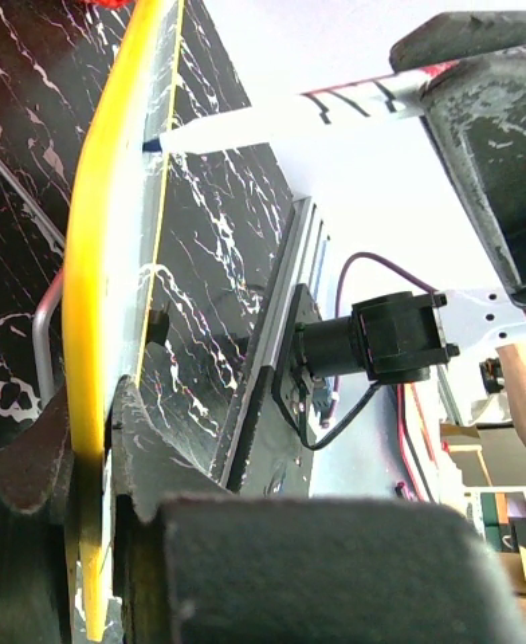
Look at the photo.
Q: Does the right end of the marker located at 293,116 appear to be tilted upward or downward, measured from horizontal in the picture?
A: Up.
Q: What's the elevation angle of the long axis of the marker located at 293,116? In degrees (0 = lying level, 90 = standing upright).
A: 58 degrees.
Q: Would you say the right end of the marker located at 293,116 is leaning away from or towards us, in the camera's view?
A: Away.
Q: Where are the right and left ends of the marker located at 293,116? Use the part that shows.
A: 482,73 and 143,150
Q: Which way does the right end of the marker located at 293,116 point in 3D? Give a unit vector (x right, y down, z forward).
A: x=0.97, y=-0.19, z=0.17
